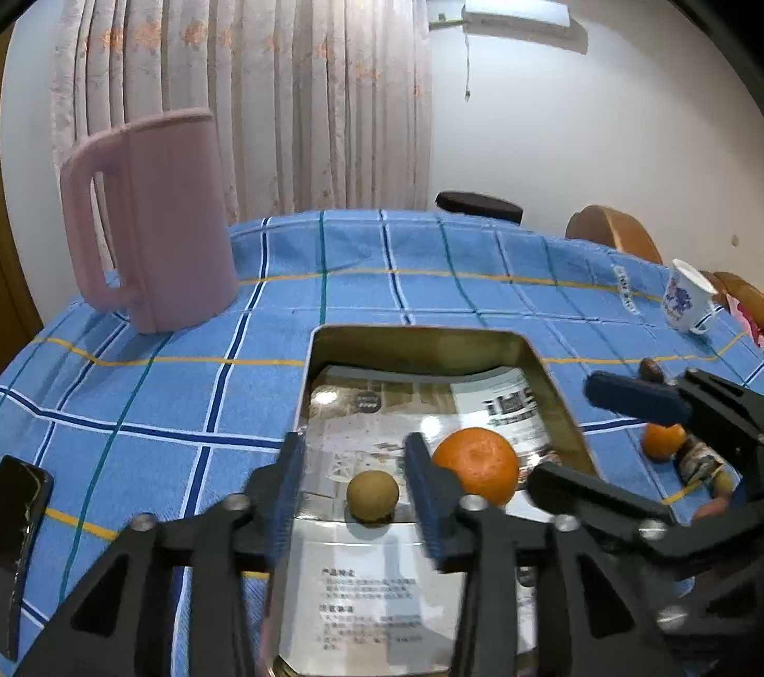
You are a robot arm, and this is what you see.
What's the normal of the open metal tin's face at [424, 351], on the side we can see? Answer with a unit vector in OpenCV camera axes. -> x=0.02, y=0.58, z=-0.81
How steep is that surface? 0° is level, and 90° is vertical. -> 90°
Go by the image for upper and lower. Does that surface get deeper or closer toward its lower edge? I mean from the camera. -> Deeper
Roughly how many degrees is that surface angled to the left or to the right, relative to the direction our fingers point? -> To the left by 4°
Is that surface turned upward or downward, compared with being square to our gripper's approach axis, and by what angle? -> Downward by 24°
